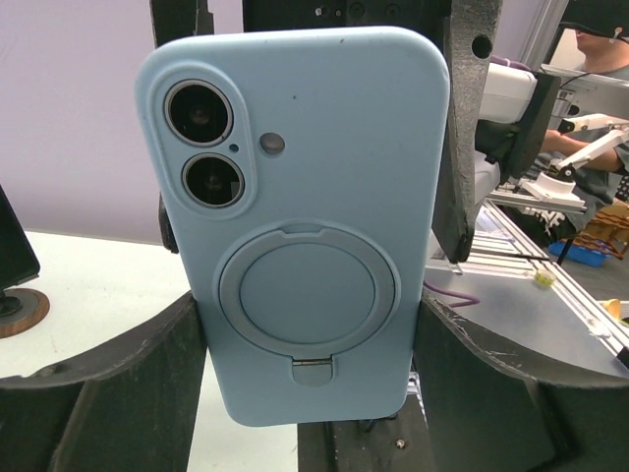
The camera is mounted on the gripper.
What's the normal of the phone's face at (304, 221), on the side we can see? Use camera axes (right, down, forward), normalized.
x=0.04, y=0.49, z=-0.87
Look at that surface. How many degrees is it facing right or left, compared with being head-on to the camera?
1° right
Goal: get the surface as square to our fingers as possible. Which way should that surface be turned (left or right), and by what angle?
Turn it 3° left
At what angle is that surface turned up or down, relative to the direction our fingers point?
21° up
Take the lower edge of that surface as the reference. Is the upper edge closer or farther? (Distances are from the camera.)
Closer
